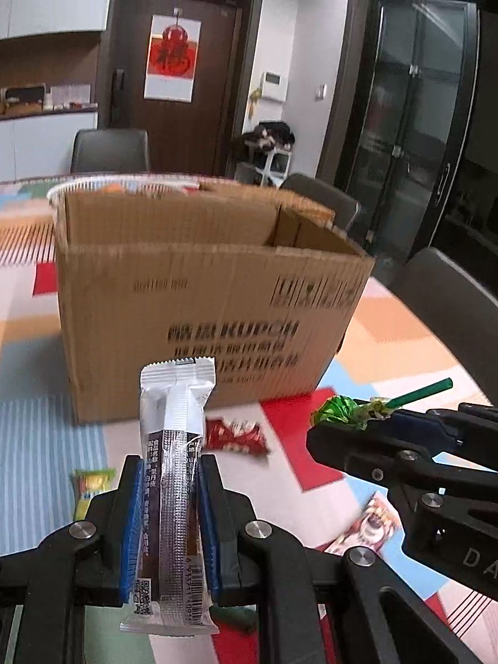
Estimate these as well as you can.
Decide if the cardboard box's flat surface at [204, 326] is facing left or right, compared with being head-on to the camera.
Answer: Right
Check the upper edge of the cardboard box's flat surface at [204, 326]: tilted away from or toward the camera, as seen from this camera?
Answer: Toward
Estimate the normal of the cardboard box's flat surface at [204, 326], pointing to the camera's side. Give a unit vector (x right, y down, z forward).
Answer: [0.40, 0.61, -0.69]
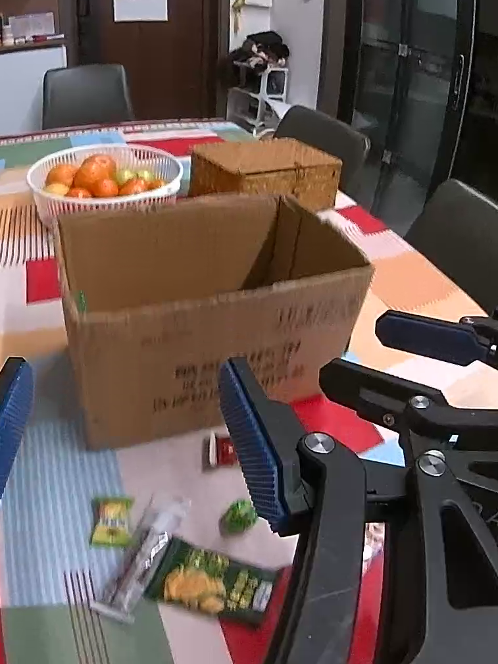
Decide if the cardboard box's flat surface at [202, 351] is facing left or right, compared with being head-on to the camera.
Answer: Right
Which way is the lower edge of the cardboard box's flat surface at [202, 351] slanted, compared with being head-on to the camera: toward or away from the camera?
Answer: Away
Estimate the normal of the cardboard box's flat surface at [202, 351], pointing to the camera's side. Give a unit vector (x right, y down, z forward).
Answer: [0.42, 0.66, -0.62]
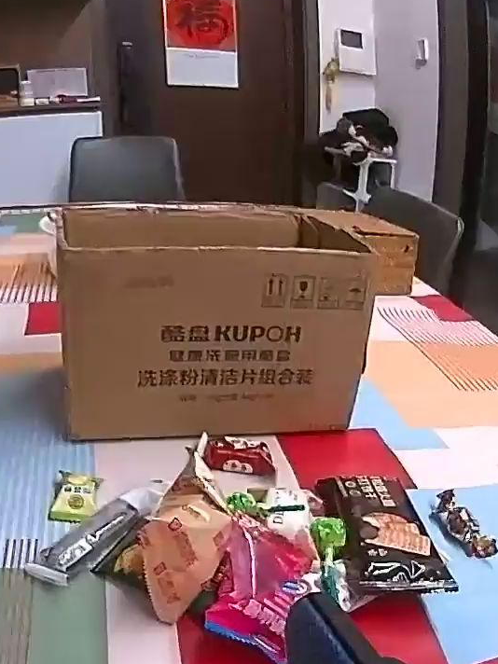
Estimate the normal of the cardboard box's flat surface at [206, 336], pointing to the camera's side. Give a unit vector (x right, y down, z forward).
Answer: [0.26, 0.40, -0.88]
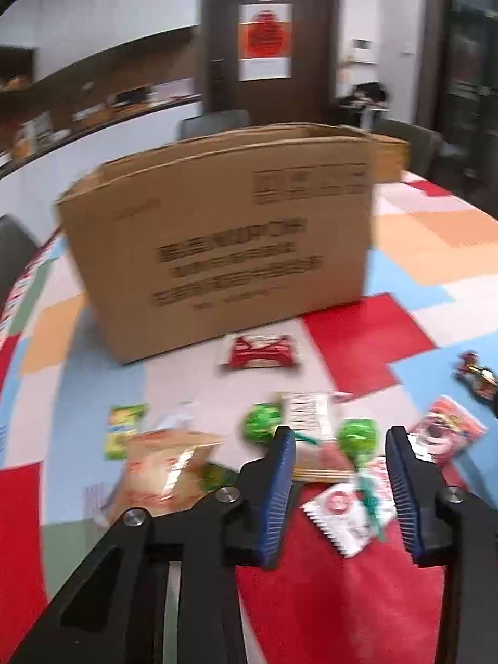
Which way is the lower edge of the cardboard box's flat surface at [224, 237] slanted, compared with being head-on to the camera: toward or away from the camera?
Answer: Away
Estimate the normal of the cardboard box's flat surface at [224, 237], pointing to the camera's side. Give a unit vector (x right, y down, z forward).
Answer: [0.20, 0.64, -0.74]
